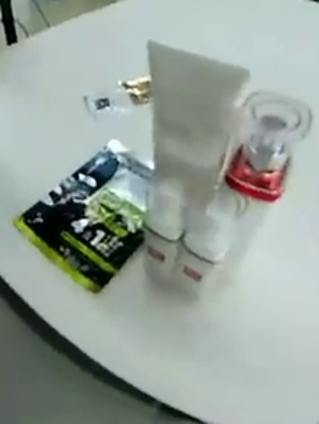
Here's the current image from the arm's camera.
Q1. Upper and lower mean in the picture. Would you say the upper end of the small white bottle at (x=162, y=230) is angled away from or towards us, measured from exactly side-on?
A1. towards

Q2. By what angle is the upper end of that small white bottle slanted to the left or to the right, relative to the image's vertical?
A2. right by 7°

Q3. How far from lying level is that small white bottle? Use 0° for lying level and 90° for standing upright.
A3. 84°

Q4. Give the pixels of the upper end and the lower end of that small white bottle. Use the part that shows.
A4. (x=168, y=180) and (x=157, y=280)

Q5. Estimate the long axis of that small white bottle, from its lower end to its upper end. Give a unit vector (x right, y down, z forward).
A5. [0.05, -0.65, -0.76]

